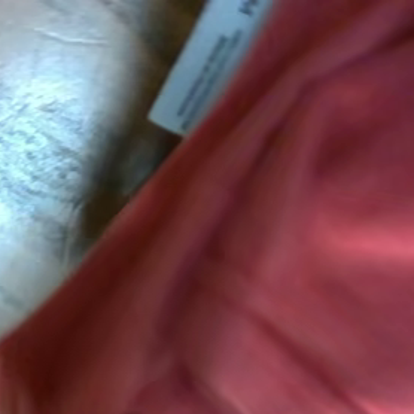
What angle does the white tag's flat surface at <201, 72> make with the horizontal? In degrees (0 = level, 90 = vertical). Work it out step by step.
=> Normal (right, down, forward): (0.05, 0.46, -0.89)
Up: (0.04, 0.46, -0.89)
Result: 0°.
